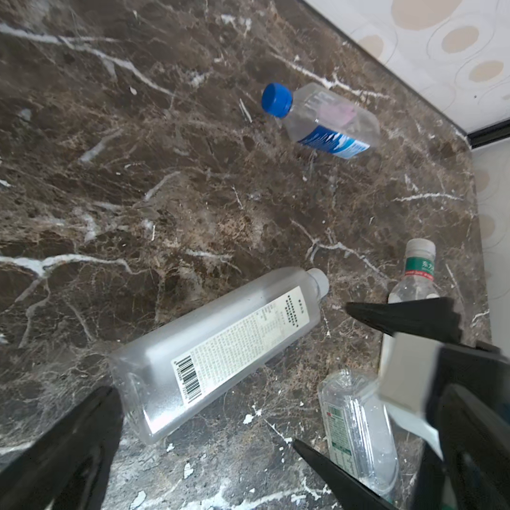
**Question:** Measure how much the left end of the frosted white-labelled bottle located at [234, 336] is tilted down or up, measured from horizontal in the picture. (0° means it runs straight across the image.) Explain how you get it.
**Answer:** Ends: left [123, 408]; right [326, 276]
Result: Down by 33 degrees

